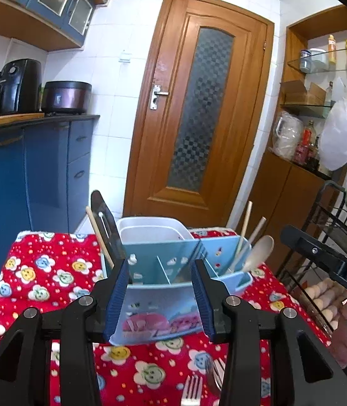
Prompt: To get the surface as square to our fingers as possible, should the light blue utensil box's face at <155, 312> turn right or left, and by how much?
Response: turn it 13 degrees left

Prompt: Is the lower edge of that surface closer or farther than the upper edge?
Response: farther

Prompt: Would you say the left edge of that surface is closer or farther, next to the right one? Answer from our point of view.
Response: closer

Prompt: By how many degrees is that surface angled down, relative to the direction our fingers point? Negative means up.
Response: 15

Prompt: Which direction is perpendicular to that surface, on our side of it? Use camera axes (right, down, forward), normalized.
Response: [0.28, 0.44, -0.85]

